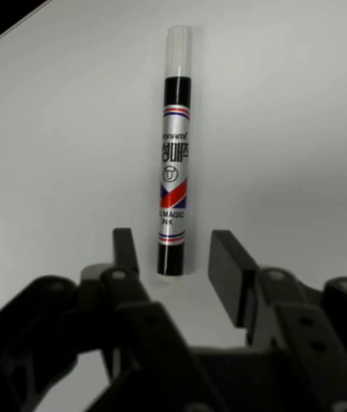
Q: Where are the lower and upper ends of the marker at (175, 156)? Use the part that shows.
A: (169, 276) and (181, 26)
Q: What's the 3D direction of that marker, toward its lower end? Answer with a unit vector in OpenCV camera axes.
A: x=-0.04, y=0.99, z=0.09
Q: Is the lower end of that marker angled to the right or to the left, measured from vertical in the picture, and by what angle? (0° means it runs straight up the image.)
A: 3 degrees to the left
